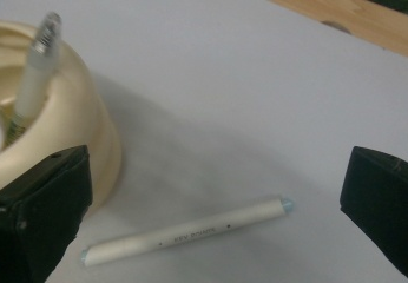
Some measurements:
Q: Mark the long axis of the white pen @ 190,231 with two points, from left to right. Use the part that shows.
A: 81,259 and 293,204
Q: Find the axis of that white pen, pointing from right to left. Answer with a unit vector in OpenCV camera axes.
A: (-0.96, 0.21, -0.19)
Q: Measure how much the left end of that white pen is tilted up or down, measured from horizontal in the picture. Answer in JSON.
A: {"direction": "down", "degrees": 15}
